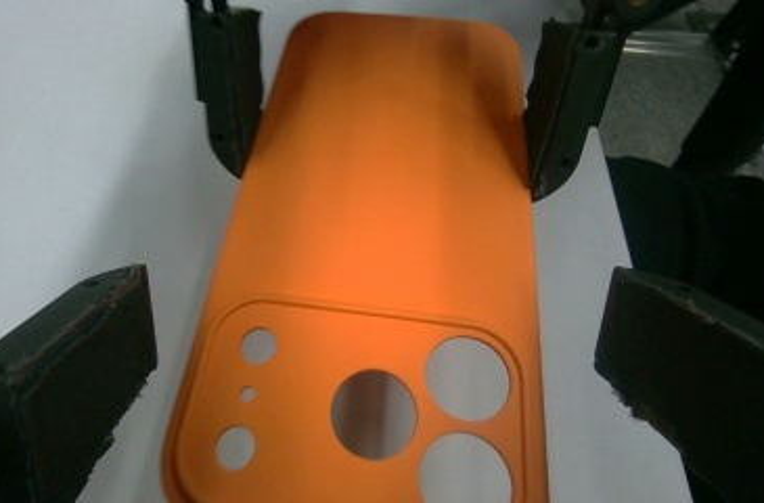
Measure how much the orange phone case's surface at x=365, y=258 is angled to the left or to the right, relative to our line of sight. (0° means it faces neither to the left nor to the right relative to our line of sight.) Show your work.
Normal (right, down, forward): x=0.11, y=-0.51, z=-0.85
Result: 5° to the right
